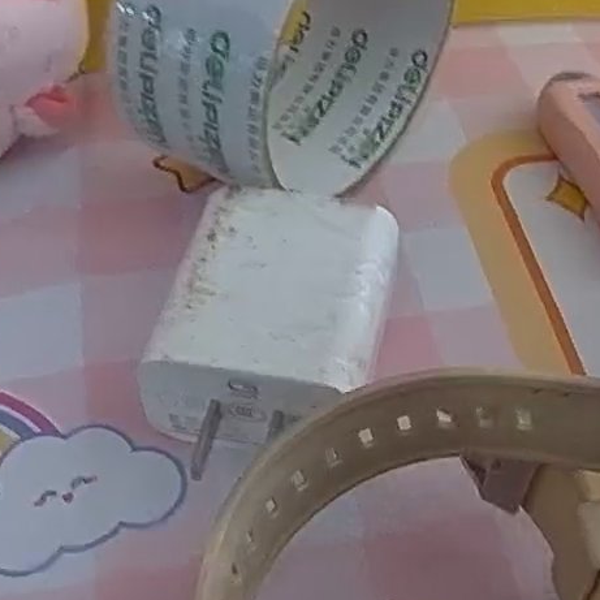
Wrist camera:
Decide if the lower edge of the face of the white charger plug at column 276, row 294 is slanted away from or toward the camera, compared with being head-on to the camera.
Toward

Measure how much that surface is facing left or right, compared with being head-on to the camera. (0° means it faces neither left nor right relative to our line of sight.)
Left by 2 degrees

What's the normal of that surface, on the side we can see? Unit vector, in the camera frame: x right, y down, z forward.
(-0.01, -0.67, -0.74)

